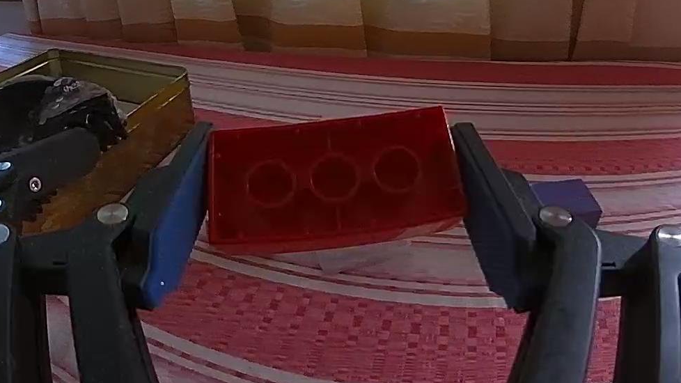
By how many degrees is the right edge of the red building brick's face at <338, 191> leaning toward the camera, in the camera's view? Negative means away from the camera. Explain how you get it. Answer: Normal (right, down, forward): (-0.02, -0.20, -0.98)
Result: 2
